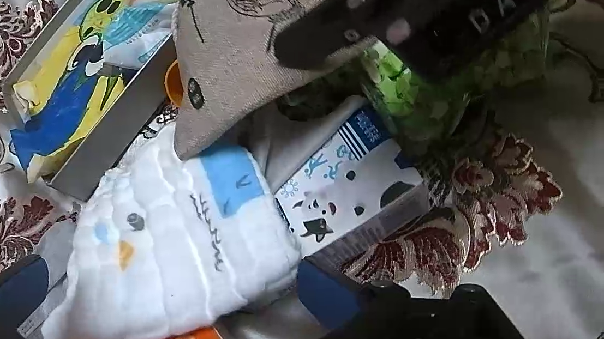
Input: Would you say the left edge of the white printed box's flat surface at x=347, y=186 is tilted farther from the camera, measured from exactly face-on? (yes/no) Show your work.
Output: Normal (right, down, forward): [-0.36, -0.41, -0.84]
Result: yes
